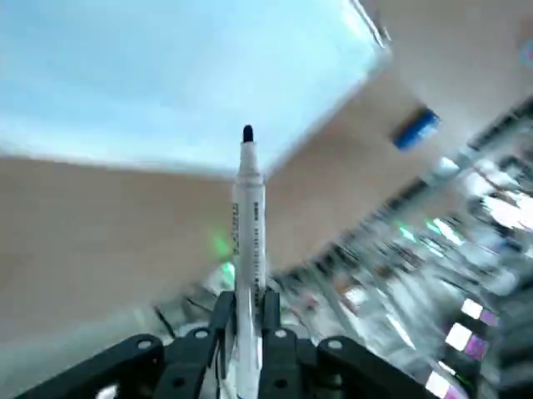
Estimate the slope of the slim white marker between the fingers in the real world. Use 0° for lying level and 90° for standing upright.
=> 52 degrees
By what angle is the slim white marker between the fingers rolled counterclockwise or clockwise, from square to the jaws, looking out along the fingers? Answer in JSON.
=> {"direction": "none", "degrees": 0}
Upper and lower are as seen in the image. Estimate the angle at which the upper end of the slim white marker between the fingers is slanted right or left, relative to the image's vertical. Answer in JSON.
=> {"direction": "none", "degrees": 0}
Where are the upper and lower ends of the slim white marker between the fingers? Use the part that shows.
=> (248,125) and (249,398)
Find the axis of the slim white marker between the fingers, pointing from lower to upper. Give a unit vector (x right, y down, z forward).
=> (0.00, -1.00, 0.00)
